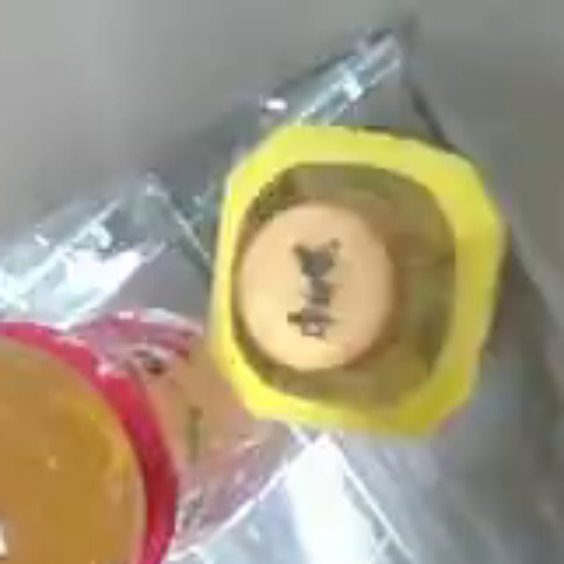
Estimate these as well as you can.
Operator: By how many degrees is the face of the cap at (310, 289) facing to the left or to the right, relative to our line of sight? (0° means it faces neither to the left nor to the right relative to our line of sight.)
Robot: 4° left
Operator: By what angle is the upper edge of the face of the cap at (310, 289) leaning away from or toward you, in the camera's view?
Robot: 1° toward
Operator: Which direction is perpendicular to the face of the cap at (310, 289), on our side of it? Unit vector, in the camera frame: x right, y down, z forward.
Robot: [-0.09, 0.02, -1.00]
